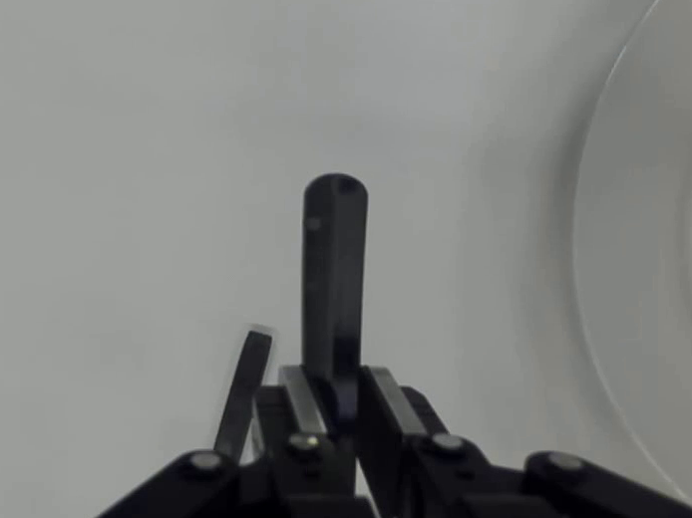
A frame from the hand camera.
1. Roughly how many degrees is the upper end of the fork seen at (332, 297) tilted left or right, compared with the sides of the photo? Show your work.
Ends: upper (331, 173); lower (333, 418)
Result: 0°
